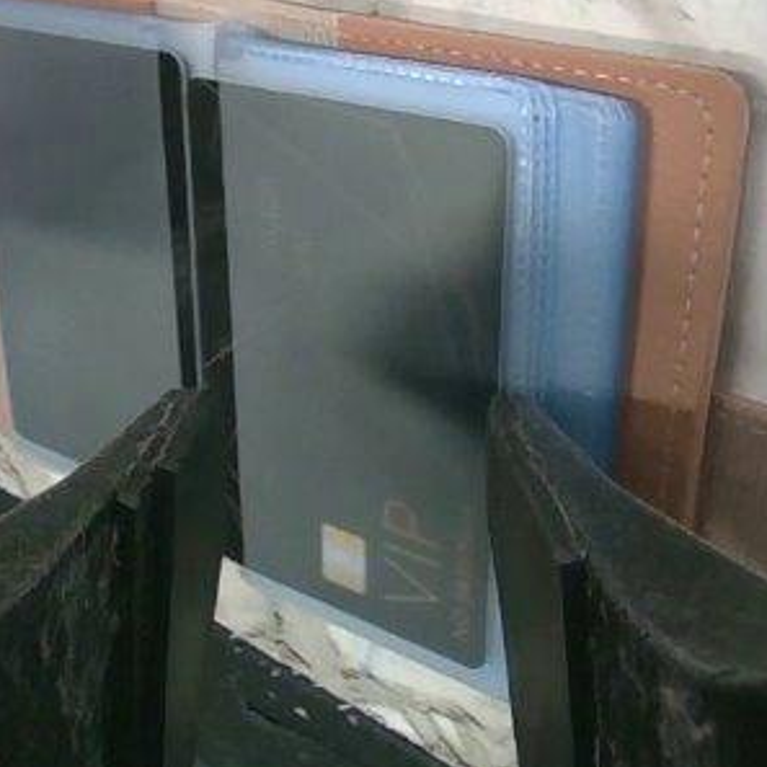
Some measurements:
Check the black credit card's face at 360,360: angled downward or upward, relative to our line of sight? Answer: downward
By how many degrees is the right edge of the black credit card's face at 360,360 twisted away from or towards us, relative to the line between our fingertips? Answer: 36 degrees towards us
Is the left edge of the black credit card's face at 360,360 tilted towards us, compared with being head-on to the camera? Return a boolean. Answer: false
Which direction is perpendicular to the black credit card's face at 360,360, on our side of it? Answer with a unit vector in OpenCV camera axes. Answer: (-0.60, 0.35, -0.72)
